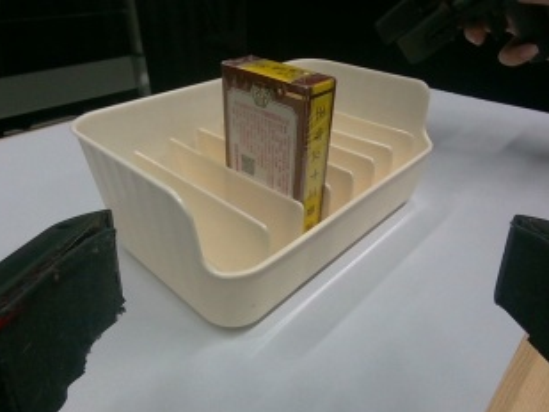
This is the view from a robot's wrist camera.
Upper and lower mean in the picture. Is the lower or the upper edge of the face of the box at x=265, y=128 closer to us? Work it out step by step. Normal (right, down, forward): [-0.68, 0.37, -0.63]
Result: upper
